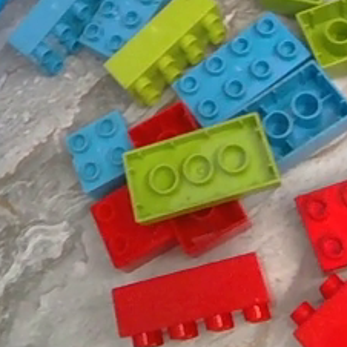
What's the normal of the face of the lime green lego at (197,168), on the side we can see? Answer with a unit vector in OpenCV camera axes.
(-0.23, -0.24, -0.94)
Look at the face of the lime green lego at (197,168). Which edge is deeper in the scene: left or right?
The left edge.
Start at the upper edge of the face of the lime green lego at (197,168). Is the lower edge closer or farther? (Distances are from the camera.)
Closer.
